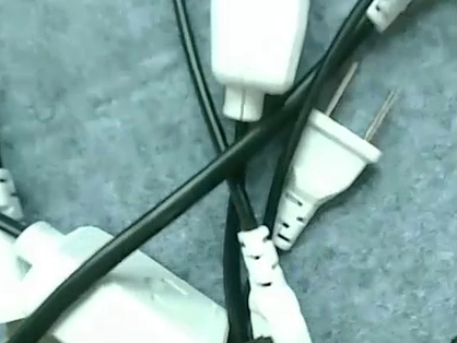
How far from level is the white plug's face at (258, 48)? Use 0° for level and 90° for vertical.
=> 18°
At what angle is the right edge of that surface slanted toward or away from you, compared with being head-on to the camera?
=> toward by 5°
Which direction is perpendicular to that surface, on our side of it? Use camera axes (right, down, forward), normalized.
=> (-0.14, 0.32, -0.94)
